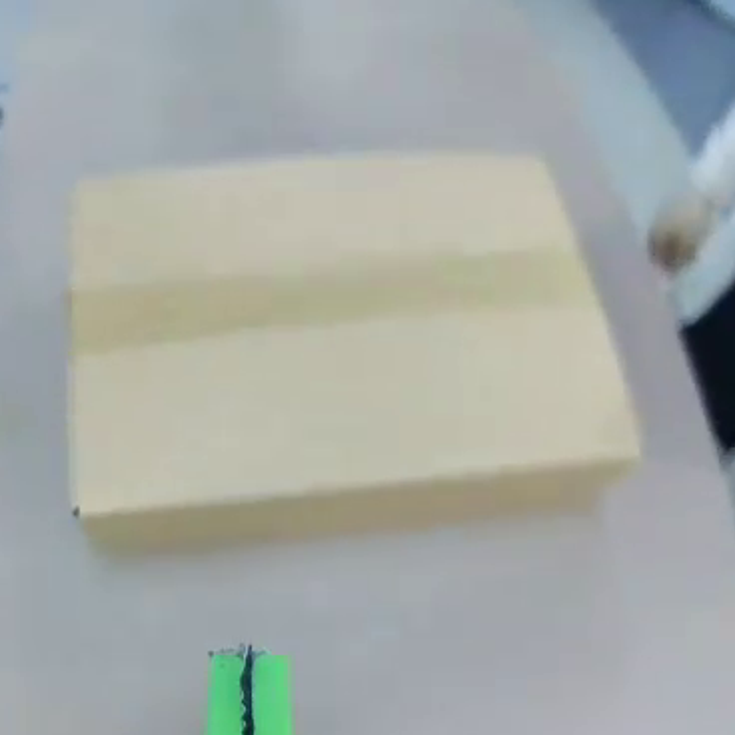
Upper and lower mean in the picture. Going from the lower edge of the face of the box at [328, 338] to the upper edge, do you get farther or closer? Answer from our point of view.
farther
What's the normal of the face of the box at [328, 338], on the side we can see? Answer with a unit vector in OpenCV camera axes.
x=0.14, y=-0.46, z=-0.88
